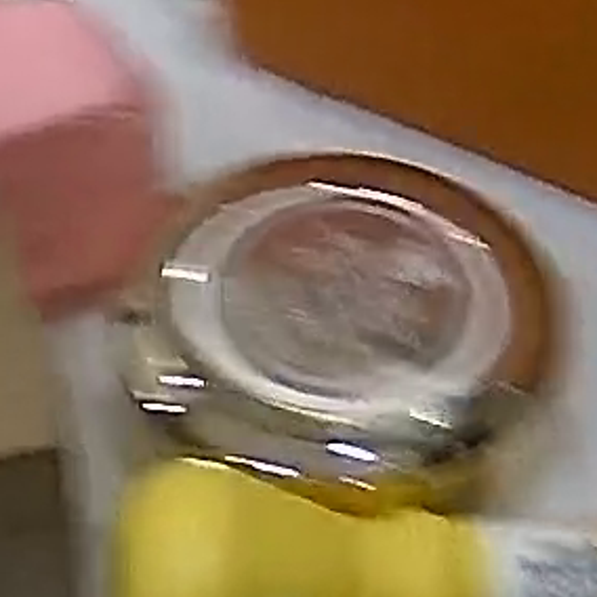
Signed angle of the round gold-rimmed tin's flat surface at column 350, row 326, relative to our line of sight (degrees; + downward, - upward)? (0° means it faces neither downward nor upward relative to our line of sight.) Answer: -42
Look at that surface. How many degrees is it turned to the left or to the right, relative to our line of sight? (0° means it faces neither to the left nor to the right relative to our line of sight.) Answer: 8 deg to the right.
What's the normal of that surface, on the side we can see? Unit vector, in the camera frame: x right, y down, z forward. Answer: [0.07, -0.68, -0.73]
